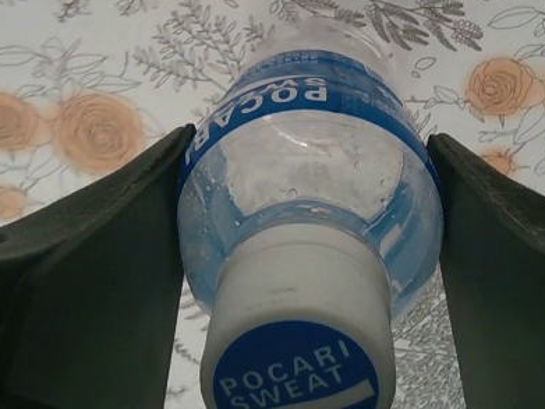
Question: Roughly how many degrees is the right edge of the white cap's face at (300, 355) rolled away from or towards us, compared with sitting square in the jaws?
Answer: towards us by 1°

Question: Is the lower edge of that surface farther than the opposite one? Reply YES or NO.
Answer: YES

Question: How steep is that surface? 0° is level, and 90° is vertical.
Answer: 3°

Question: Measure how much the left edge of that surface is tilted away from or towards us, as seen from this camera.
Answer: away from us by 4°

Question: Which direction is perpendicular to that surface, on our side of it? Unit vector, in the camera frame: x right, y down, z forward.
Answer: [-0.10, 0.48, -0.87]

